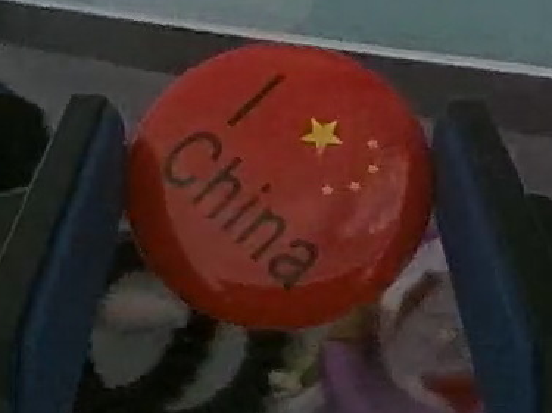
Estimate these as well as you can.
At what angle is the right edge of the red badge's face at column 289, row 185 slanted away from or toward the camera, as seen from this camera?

0°

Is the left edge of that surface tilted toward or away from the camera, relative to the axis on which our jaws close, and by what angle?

0°

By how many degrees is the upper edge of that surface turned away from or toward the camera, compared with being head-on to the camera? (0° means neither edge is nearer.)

Away by 24°

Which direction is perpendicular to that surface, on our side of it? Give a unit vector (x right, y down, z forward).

[-0.01, -0.38, -0.93]

